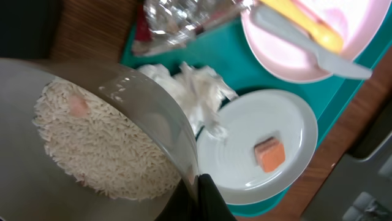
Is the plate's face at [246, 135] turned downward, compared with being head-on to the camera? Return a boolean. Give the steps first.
Normal (right, down, forward): x=0.19, y=0.38, z=-0.90
Result: True
